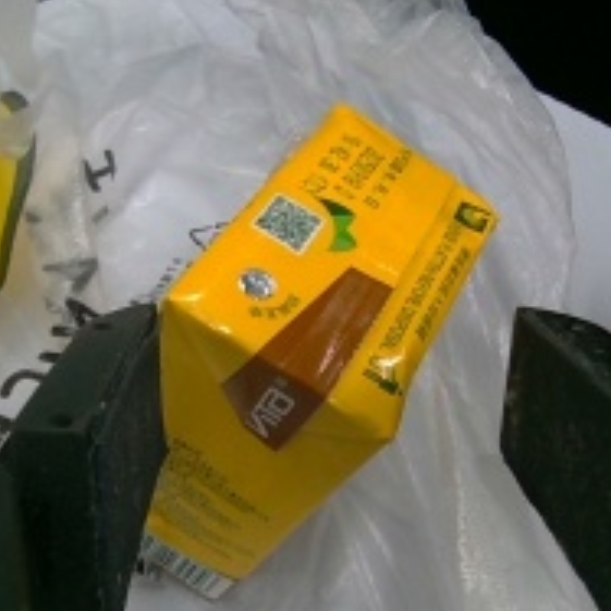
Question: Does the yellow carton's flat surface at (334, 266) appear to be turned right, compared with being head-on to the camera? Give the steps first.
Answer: Normal (right, down, forward): x=0.31, y=-0.54, z=-0.78
Result: yep

